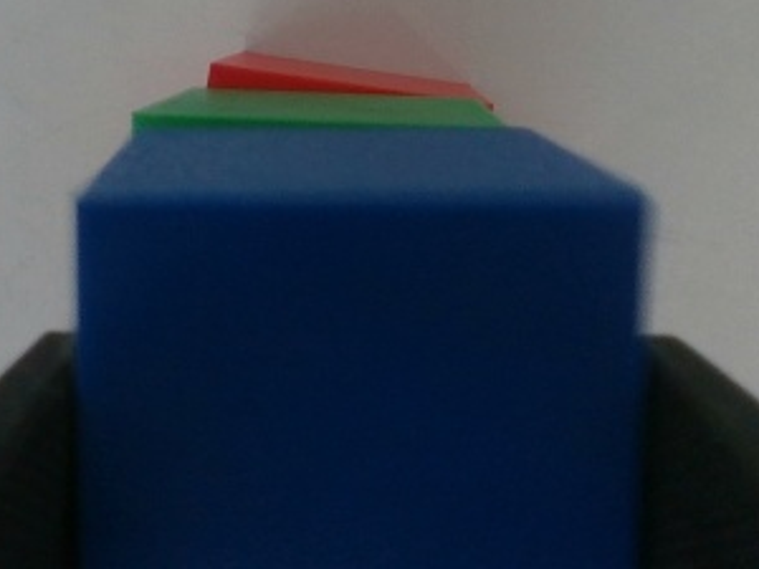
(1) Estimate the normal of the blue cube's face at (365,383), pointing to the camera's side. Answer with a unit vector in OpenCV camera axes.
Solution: [0.14, 0.24, -0.96]
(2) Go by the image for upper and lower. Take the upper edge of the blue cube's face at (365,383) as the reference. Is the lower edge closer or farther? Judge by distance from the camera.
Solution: Farther.
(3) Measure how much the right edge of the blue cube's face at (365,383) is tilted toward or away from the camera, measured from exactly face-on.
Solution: Away from the camera by 8 deg.
